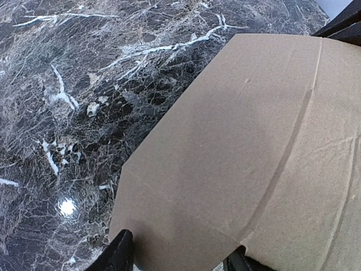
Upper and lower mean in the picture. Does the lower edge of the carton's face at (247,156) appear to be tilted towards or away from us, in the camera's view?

towards

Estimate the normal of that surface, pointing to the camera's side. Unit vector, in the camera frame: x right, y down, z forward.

(-0.35, -0.58, -0.73)

